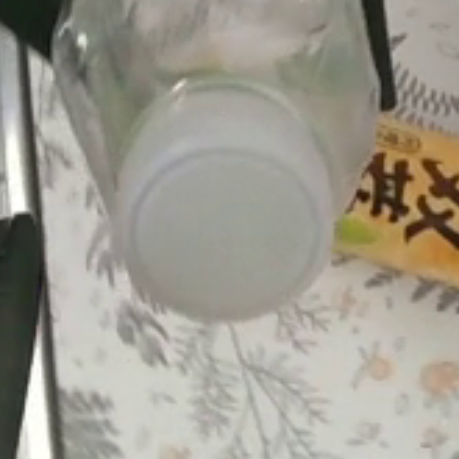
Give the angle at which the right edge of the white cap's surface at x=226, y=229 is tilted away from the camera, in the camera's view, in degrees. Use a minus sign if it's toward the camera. 1
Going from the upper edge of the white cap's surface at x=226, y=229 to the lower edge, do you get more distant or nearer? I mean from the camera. more distant
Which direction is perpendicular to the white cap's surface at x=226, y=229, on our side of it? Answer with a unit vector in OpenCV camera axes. [0.02, 0.46, -0.89]
